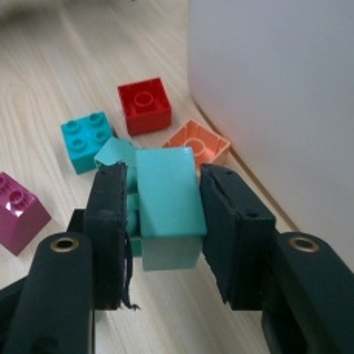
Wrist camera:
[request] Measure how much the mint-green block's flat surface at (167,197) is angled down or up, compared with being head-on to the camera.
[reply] 29° up.
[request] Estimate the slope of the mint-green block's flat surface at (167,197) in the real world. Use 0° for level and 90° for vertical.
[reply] 5°.
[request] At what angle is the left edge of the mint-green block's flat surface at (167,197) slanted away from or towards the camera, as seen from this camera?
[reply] 5° towards.
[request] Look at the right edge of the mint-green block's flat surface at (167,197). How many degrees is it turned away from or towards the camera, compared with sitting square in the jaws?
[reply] 1° towards.
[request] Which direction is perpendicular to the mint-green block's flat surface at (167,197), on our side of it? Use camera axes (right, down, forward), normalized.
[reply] [0.10, -0.53, -0.84]
